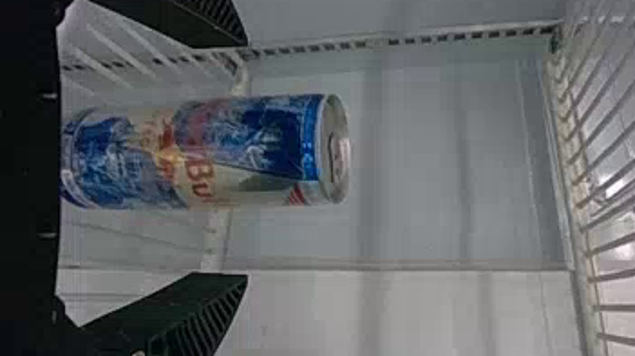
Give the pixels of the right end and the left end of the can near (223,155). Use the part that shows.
(350,146) and (59,166)
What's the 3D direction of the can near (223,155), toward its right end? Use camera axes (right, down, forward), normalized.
x=0.96, y=-0.05, z=-0.29
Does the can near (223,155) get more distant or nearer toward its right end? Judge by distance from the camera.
nearer
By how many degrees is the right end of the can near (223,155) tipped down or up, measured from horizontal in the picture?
4 deg up
